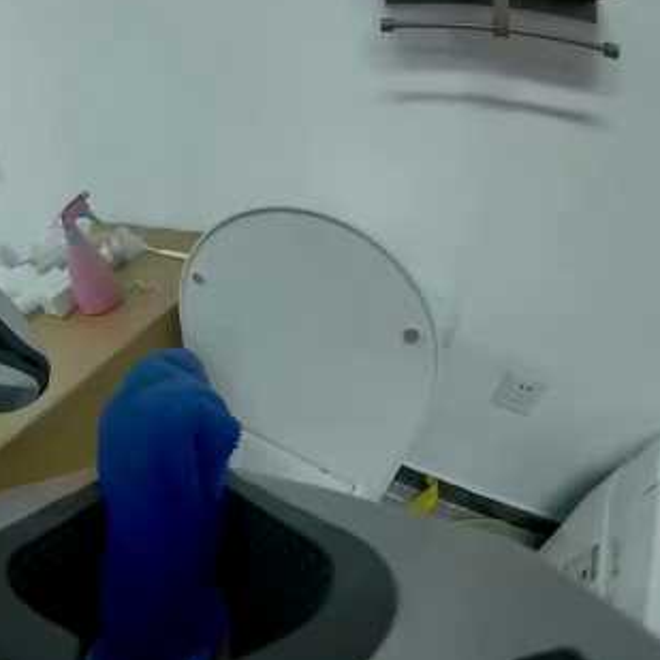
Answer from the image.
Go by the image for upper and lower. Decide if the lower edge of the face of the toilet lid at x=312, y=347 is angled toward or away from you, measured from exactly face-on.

Away from me.

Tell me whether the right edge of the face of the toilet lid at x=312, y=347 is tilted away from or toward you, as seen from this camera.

Toward me.

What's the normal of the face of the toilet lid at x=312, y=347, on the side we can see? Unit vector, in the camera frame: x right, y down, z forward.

x=-0.34, y=0.55, z=-0.76

